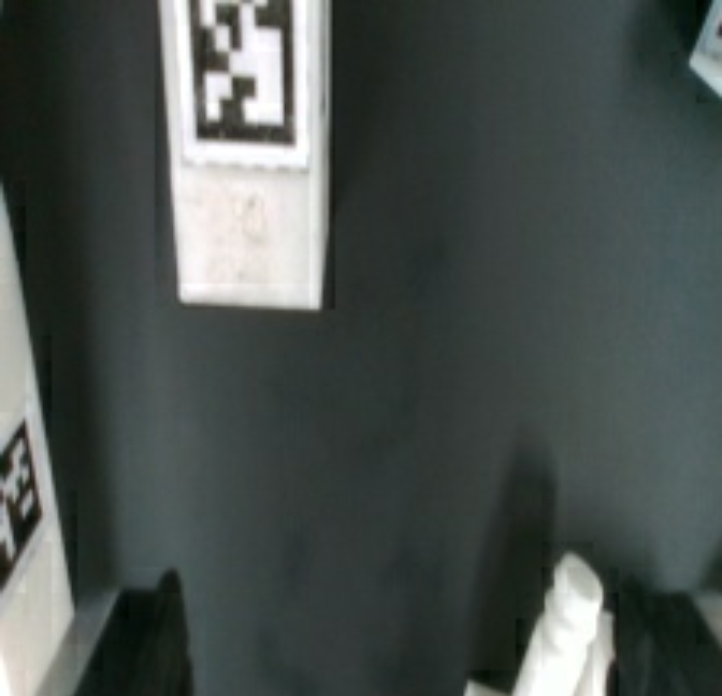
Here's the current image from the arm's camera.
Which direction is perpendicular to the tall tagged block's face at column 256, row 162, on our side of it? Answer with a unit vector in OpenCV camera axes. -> [0.00, 0.43, -0.90]
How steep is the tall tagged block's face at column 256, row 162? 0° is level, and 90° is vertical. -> 1 degree
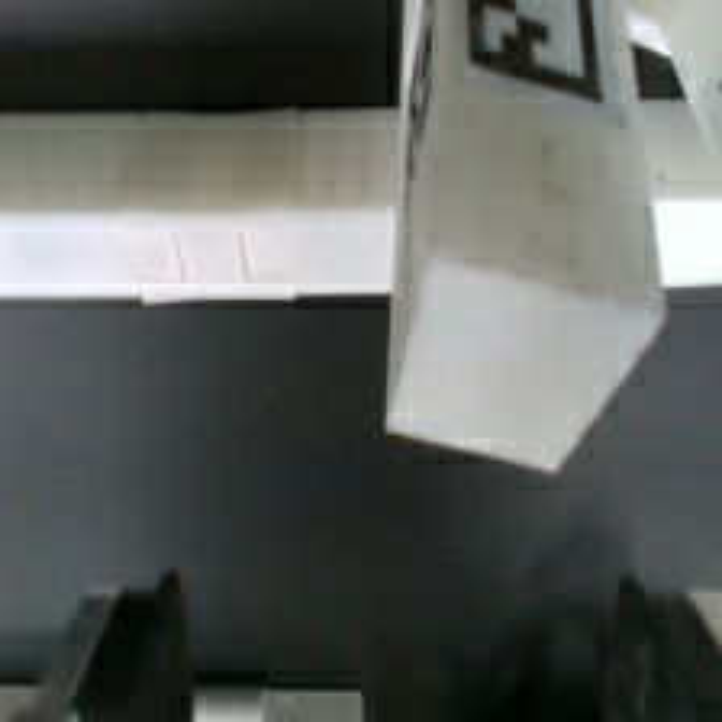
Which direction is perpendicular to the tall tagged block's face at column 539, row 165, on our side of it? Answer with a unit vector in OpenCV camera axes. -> [0.10, -0.46, -0.88]
